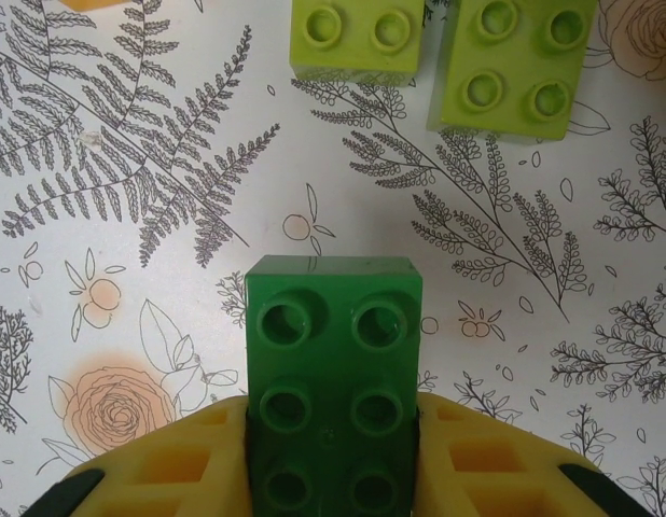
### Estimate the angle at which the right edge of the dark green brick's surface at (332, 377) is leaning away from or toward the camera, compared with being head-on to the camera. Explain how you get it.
Normal (right, down, forward): [-0.01, 0.11, -0.99]
Result: Toward the camera by 1°

